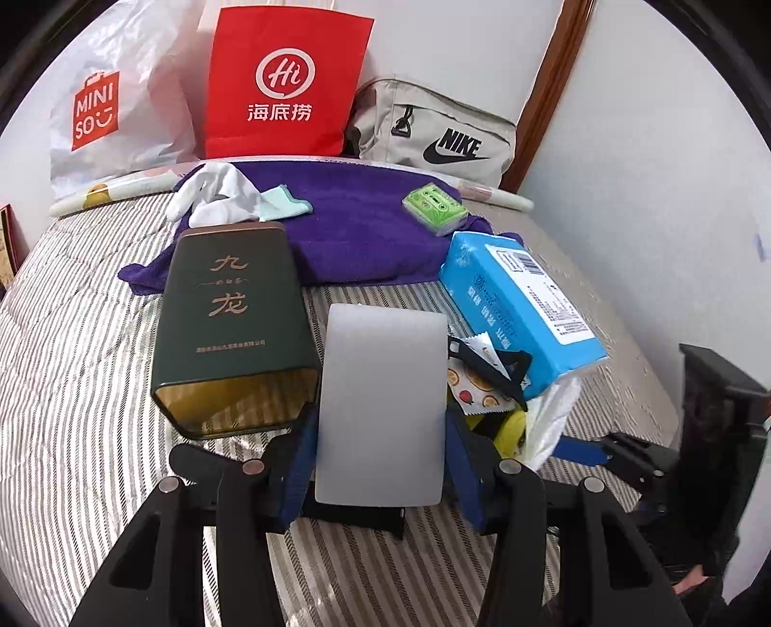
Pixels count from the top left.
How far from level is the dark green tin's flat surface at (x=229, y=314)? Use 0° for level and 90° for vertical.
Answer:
0 degrees
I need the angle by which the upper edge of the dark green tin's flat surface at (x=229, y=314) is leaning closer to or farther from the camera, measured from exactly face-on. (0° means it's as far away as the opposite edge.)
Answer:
Farther by 43 degrees
